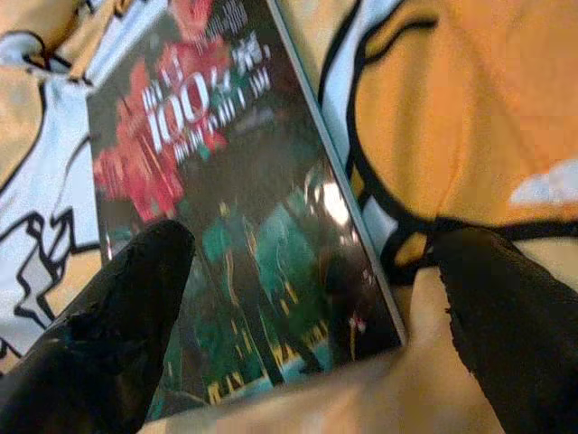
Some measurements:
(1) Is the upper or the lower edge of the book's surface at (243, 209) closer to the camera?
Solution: the lower edge
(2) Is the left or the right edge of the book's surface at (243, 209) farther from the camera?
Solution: the left edge
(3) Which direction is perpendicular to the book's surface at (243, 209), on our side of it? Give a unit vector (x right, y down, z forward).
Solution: (-0.57, -0.18, -0.80)
